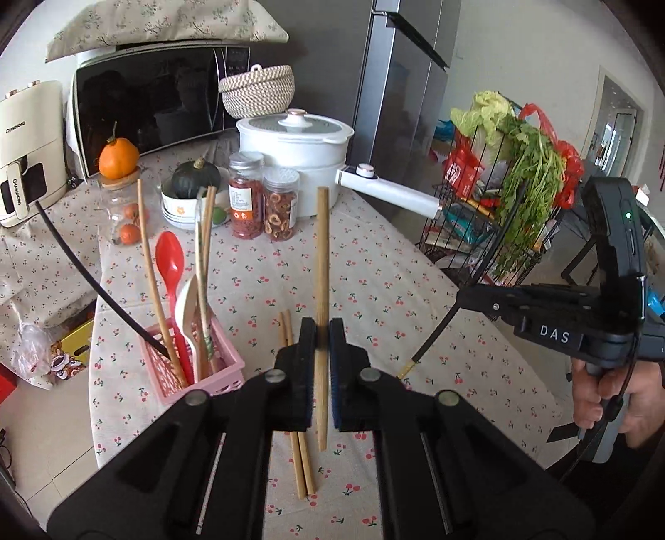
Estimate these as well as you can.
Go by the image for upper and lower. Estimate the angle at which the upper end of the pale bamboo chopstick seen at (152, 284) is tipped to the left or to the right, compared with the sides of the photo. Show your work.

Ends: upper (139, 177); lower (185, 387)
Result: 12° left

